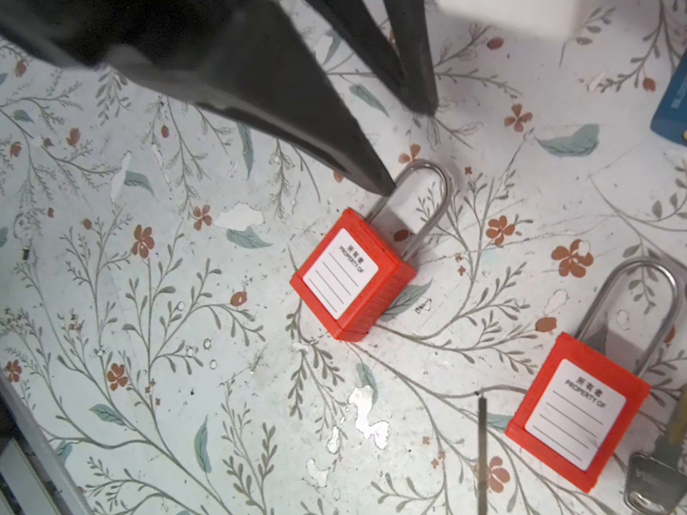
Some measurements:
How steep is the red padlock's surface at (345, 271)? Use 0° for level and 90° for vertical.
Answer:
1°
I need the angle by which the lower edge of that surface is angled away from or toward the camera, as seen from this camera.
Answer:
Toward by 13°
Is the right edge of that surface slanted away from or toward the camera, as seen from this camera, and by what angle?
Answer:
Toward by 33°
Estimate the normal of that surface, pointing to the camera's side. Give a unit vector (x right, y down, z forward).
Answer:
[-0.54, -0.21, -0.82]
